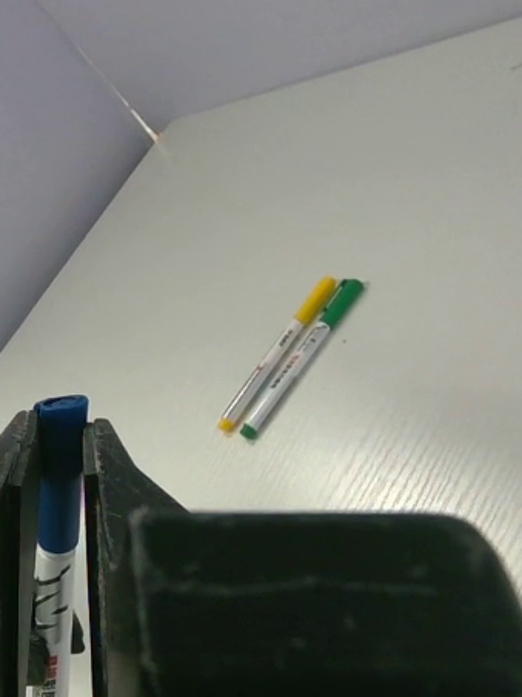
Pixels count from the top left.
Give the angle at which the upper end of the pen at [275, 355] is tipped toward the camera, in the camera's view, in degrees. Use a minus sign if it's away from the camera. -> -16
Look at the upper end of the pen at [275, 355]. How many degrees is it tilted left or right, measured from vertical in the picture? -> right by 36°
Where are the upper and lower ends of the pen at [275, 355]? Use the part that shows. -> [332, 277] and [220, 429]
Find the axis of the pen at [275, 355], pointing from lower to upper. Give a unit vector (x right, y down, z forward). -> (0.56, -0.78, 0.27)
